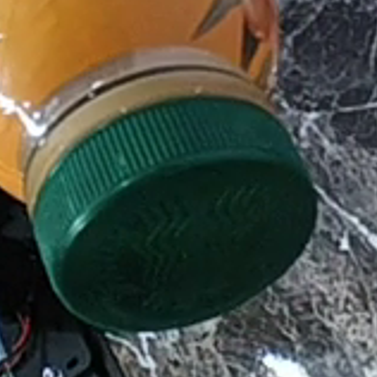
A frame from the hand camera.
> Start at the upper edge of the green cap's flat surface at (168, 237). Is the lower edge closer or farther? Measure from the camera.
Farther
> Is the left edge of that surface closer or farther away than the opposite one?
Closer
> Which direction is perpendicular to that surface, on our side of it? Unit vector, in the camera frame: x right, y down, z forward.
[0.25, 0.64, -0.72]
